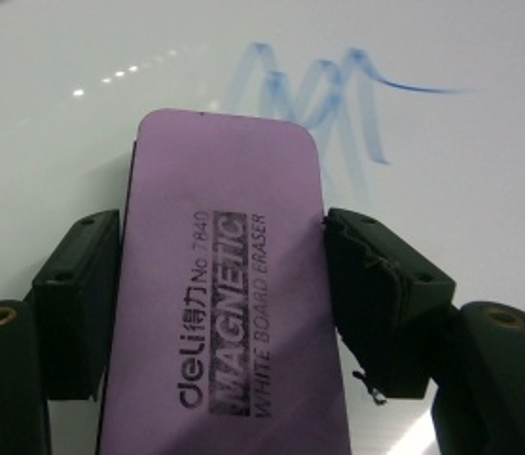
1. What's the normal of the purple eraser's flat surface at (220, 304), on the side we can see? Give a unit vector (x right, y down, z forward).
[0.24, -0.43, -0.87]
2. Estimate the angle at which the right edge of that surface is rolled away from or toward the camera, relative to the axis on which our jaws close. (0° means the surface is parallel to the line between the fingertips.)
Away from the camera by 4°.
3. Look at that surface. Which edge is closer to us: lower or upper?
The lower edge.
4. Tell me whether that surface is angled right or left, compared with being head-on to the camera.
Right.
